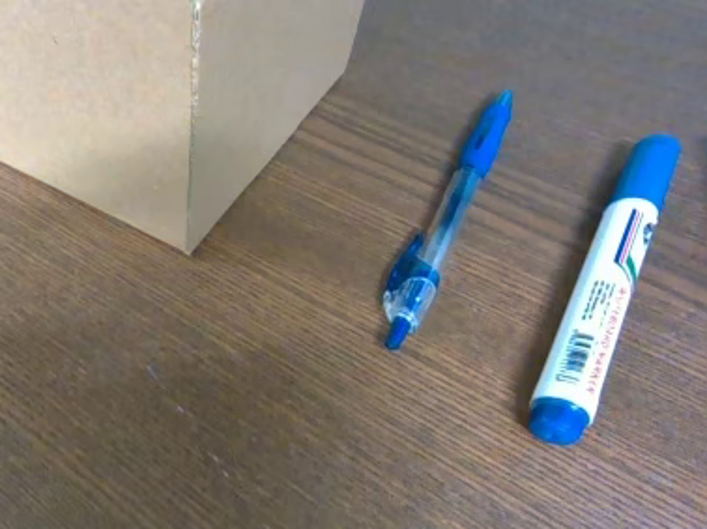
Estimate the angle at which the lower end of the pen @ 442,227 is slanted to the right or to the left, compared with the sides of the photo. 27° to the left.
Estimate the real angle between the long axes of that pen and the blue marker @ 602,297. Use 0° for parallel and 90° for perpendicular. 2°.
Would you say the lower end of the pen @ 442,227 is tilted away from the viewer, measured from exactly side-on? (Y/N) N
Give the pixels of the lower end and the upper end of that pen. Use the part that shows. 382,345 and 511,91
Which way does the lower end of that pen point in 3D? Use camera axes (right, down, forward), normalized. (-0.36, 0.69, -0.63)
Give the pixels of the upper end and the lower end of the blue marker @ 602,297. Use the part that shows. 662,135 and 548,441
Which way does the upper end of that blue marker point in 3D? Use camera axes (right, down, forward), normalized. (0.37, -0.66, 0.65)
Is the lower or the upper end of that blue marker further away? The upper end.
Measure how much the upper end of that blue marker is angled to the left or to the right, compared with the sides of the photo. 20° to the right.
